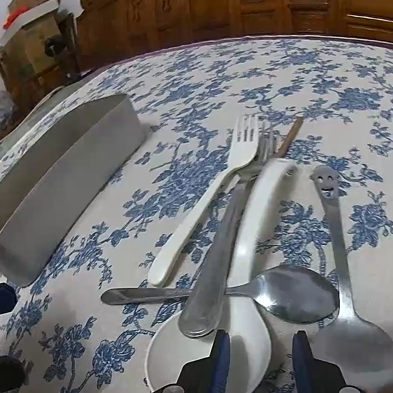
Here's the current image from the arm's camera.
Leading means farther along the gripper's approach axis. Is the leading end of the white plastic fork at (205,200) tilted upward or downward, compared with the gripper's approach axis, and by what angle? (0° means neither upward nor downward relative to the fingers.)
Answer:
44 degrees upward
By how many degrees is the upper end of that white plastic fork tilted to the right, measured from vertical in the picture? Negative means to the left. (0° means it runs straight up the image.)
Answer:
35
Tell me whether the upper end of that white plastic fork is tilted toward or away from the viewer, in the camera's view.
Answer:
away from the viewer
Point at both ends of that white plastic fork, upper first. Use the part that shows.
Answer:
(265,121) and (150,284)
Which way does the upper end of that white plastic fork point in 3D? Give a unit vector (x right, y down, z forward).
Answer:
[0.48, -0.66, 0.57]
